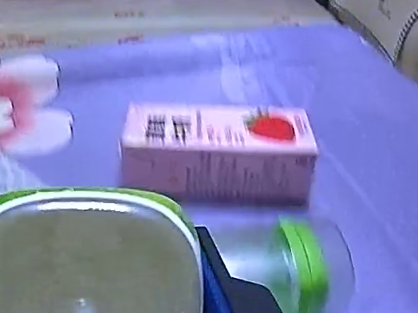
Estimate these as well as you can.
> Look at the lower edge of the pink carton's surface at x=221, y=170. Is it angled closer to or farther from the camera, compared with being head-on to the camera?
Farther
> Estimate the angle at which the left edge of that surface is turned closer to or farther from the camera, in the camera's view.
Closer by 3 degrees
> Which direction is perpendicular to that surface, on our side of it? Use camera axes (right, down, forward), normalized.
x=0.02, y=0.51, z=-0.86
